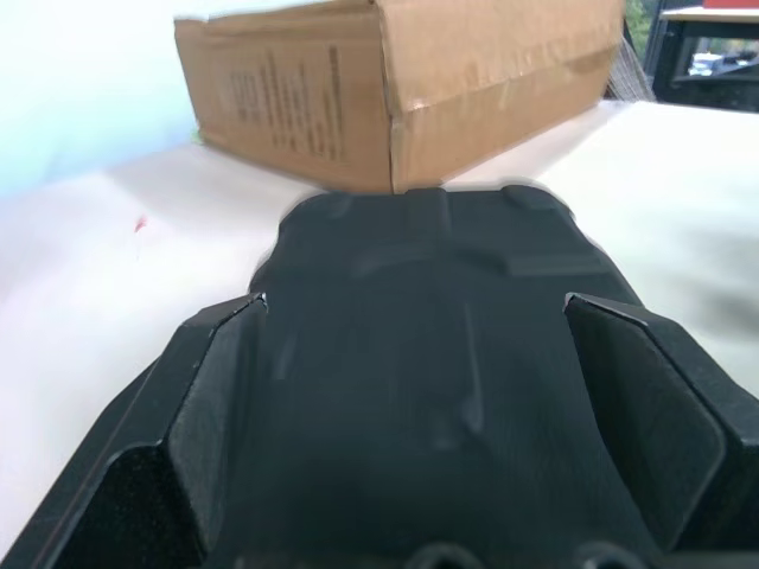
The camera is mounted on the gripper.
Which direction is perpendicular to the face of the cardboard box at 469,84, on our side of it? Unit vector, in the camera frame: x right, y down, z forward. (0.73, 0.27, -0.63)
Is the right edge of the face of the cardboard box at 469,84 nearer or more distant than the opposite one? More distant.
